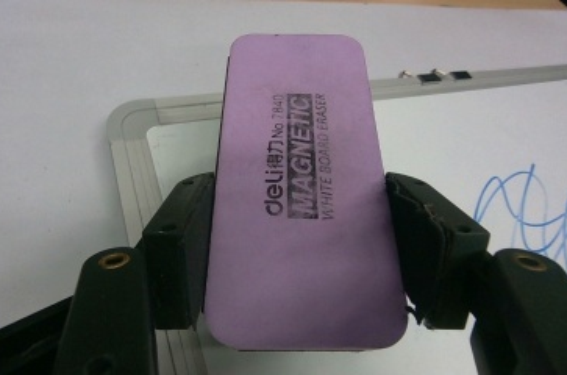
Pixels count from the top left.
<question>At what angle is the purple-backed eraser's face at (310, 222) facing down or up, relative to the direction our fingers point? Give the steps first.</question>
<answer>Normal (right, down, forward): [0.07, -0.35, -0.93]
Fingers: [-0.05, -0.30, 0.95]
Result: Up by 38 deg</answer>
